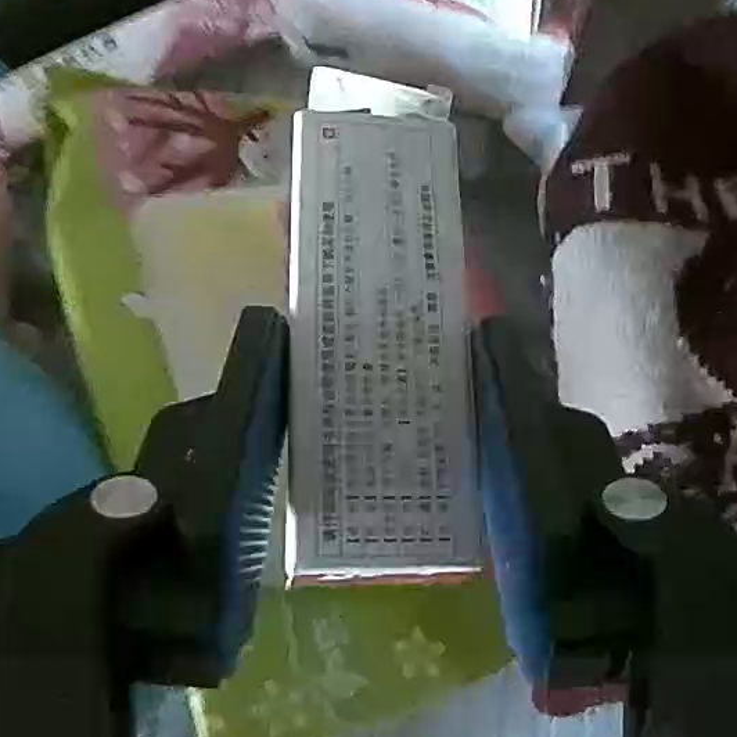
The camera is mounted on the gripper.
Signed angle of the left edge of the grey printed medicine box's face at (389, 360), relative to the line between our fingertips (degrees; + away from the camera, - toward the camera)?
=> -8
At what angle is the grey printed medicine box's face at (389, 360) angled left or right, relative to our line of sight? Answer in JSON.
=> {"direction": "right", "degrees": 11}
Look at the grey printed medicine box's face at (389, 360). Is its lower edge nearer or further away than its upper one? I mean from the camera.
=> Nearer
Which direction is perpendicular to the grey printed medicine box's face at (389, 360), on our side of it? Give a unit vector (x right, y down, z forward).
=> x=0.15, y=-0.31, z=-0.94
